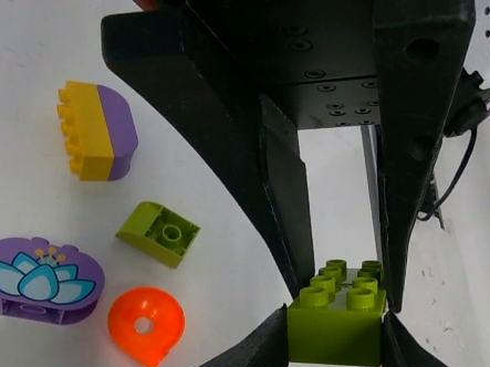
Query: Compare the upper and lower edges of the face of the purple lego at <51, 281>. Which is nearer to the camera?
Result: lower
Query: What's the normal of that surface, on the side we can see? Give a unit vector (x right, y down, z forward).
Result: [0.40, -0.53, -0.75]
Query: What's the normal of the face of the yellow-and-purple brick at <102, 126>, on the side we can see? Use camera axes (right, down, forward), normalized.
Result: [0.37, -0.52, -0.77]
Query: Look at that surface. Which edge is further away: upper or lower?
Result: upper
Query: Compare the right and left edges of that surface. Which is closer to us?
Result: left
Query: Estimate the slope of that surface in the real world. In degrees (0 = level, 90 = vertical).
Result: 2 deg
